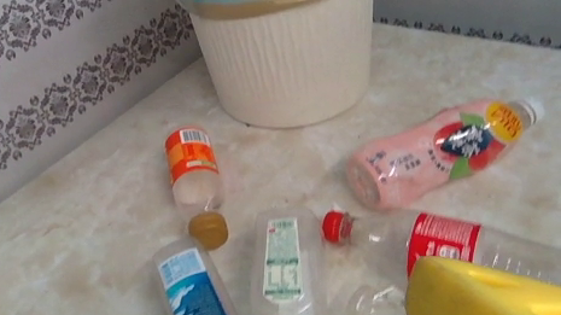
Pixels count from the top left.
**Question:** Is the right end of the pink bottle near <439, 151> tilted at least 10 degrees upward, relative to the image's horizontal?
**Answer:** Yes.

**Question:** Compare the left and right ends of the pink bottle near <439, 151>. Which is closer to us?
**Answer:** The left end.

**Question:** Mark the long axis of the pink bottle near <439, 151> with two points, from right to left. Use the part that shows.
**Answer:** <537, 102> and <354, 194>

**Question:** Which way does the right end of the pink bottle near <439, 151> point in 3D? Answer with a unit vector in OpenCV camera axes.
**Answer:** [0.87, -0.43, 0.25]

